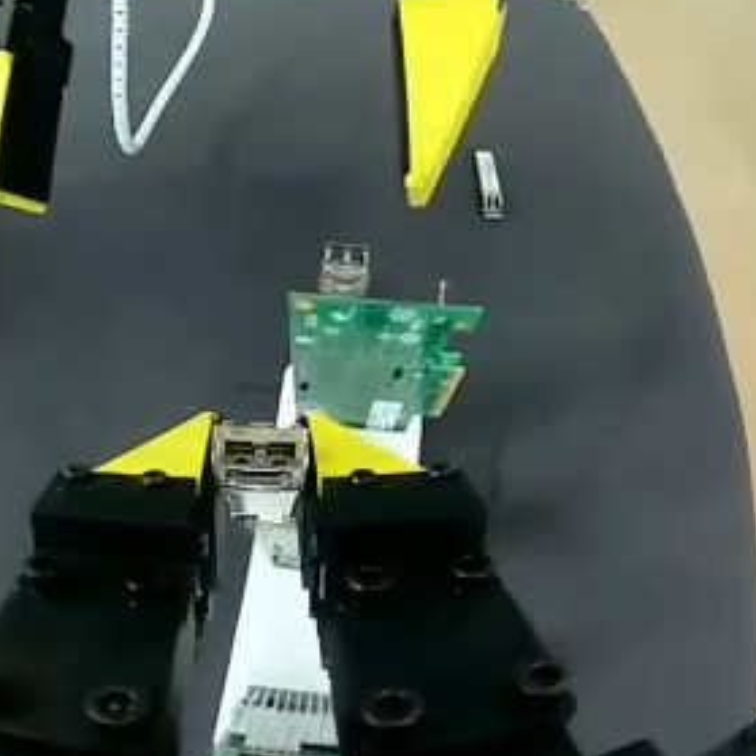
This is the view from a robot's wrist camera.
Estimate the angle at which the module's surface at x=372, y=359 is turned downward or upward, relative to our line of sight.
62° downward
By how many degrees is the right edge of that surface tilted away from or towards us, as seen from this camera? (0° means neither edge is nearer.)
7° towards us
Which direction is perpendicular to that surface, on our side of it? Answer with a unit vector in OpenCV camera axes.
(-0.05, 0.90, -0.44)
